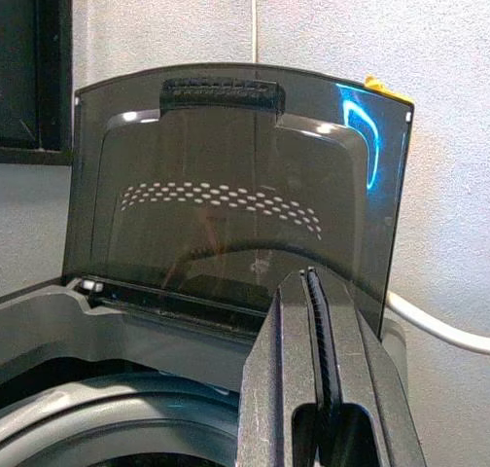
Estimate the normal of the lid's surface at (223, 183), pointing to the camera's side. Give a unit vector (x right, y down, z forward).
[-0.37, 0.21, -0.91]
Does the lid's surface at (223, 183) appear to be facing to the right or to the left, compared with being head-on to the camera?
Left
